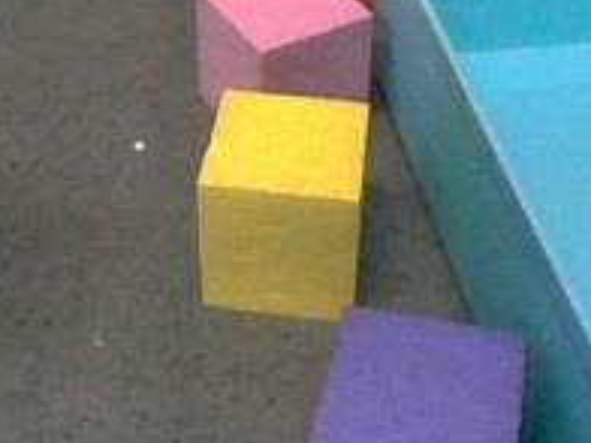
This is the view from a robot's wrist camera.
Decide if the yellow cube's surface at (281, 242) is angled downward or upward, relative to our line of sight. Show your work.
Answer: Normal (right, down, forward): x=-0.15, y=0.67, z=-0.72
Result: Down
